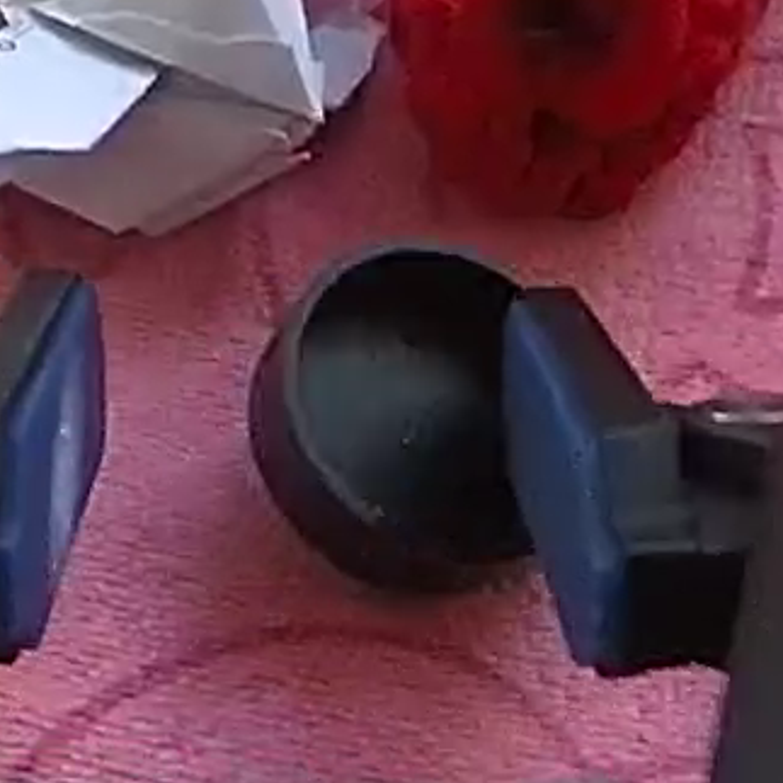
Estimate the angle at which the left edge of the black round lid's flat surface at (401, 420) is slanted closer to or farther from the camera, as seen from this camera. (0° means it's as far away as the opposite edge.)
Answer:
closer by 1°
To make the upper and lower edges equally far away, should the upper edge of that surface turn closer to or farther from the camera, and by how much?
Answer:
turn it farther from the camera by 1°
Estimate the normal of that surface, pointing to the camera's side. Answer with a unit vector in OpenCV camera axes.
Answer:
[0.02, 0.00, -1.00]
